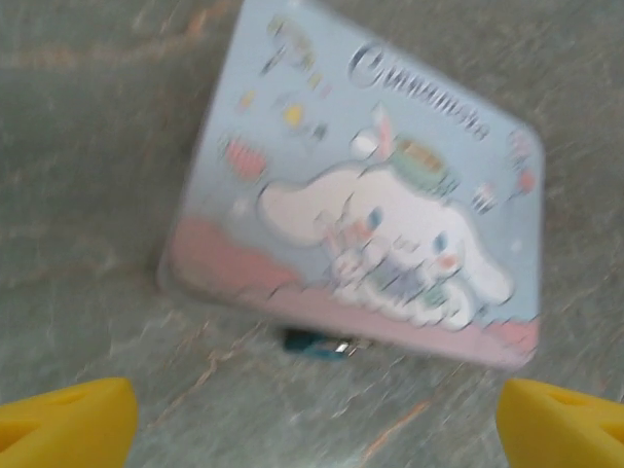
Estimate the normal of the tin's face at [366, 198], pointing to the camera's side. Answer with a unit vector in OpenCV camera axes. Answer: x=0.44, y=-0.19, z=-0.88
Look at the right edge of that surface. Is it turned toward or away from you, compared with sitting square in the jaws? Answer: Away
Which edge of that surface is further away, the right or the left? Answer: Right
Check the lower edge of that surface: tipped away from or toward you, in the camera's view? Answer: Toward
